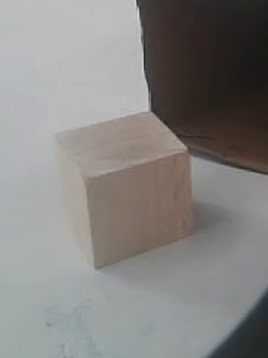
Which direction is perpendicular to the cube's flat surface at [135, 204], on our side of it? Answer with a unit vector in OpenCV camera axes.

x=0.34, y=0.44, z=-0.83

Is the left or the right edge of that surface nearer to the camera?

Left.

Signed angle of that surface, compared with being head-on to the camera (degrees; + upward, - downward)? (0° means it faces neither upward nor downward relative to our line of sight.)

-30

